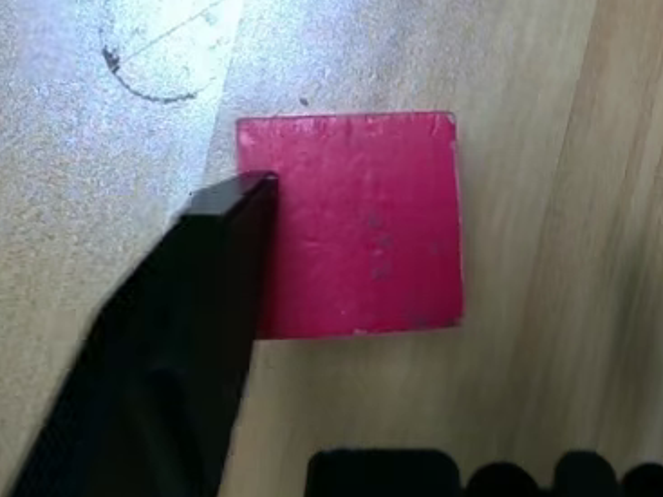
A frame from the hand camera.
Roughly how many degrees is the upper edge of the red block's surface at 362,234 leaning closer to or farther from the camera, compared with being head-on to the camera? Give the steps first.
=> Normal (right, down, forward): (0.02, 0.07, -1.00)
Result: closer by 3 degrees
